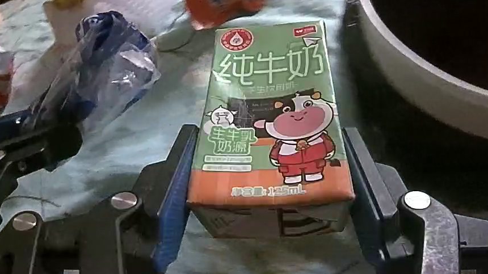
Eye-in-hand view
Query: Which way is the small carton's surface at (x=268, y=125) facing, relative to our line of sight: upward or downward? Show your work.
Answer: Normal (right, down, forward): x=-0.18, y=-0.57, z=-0.80
Result: up
